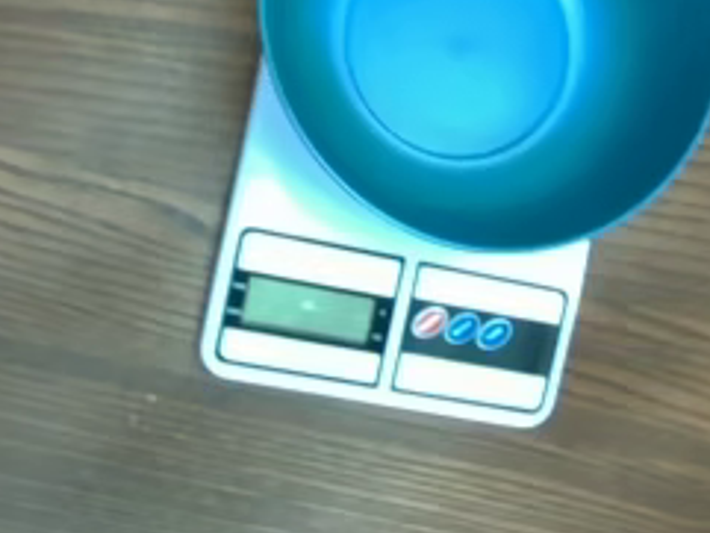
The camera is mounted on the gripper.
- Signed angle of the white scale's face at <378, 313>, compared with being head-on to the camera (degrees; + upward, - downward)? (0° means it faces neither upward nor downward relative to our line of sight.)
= -10
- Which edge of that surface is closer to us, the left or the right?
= left
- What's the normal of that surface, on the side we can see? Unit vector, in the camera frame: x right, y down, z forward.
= x=0.12, y=0.13, z=-0.98
